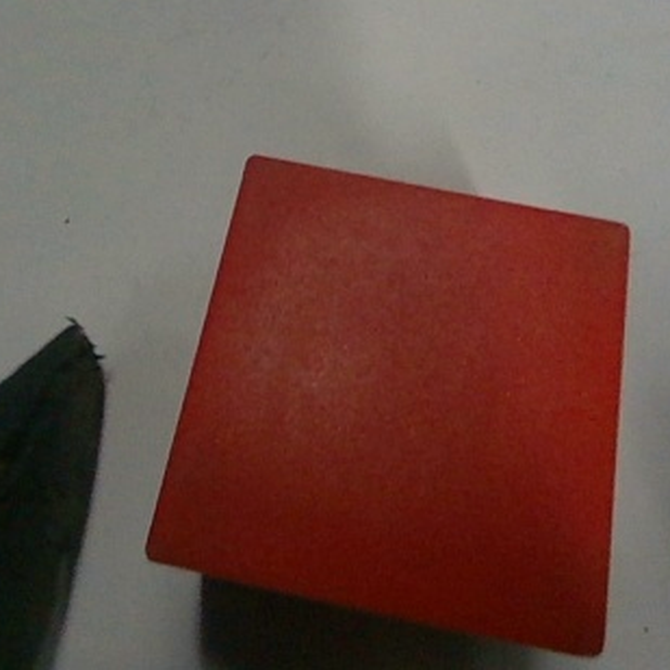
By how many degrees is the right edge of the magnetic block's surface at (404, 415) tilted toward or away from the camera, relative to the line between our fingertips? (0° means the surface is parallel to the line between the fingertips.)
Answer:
toward by 1°
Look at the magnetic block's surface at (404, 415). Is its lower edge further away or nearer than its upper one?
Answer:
nearer
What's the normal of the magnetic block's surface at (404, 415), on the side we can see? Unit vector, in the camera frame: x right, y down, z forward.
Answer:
x=-0.02, y=-0.23, z=-0.97
